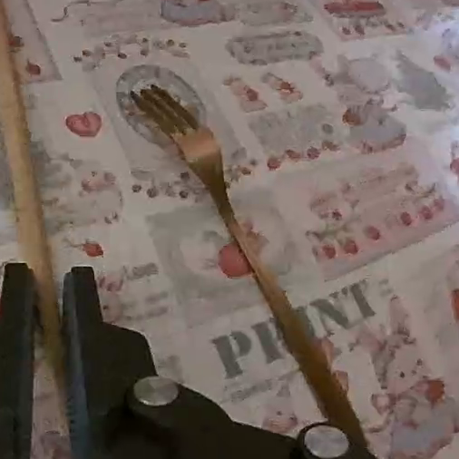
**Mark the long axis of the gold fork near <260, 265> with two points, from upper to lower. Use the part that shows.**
<153, 80> and <353, 455>

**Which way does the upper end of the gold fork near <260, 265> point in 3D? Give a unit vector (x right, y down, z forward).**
(-0.48, -0.84, 0.25)

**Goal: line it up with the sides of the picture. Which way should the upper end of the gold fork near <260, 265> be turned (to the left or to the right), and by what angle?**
turn it right by 28°

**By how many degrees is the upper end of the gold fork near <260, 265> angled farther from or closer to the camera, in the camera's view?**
farther by 11°

